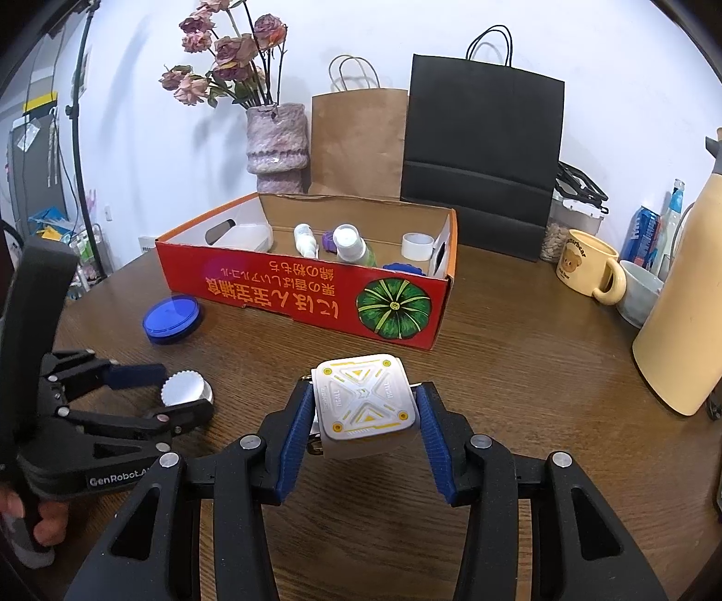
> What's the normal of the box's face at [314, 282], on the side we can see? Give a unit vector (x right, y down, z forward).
x=-0.29, y=0.57, z=-0.77
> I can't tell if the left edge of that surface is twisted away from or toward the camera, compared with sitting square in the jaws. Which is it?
away
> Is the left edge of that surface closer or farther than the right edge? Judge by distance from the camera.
farther
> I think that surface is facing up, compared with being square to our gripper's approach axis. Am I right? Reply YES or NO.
NO
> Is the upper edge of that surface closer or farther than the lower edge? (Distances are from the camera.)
closer
